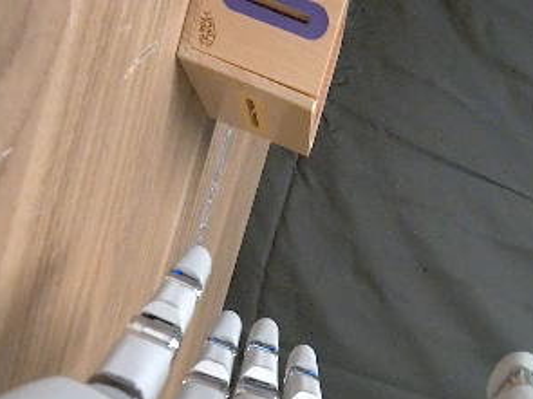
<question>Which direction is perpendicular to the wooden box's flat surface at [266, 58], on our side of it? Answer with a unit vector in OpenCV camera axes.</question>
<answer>x=-0.02, y=-0.19, z=-0.98</answer>
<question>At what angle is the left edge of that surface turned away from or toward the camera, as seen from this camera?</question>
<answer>away by 1°</answer>
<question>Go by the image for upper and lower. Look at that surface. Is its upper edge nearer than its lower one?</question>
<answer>no</answer>
